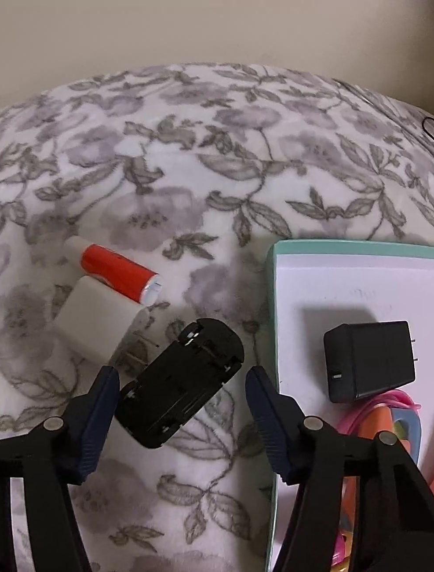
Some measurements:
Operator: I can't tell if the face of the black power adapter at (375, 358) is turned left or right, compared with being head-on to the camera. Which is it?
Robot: right
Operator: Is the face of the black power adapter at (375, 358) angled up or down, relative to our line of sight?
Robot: up
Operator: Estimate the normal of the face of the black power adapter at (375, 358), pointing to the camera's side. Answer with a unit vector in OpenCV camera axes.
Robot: (0.12, -0.36, -0.93)
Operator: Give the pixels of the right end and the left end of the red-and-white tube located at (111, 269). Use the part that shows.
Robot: (159, 295) and (64, 242)
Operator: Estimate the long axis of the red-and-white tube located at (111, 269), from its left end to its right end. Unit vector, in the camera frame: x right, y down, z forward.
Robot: (0.86, 0.43, -0.26)
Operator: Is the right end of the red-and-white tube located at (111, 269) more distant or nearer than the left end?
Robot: nearer
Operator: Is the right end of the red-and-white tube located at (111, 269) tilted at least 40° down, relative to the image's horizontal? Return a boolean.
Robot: false
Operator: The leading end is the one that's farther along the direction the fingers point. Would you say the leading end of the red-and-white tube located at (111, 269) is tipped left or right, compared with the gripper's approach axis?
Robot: left
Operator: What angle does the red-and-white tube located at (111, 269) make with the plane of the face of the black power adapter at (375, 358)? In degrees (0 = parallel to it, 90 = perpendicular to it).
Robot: 11°
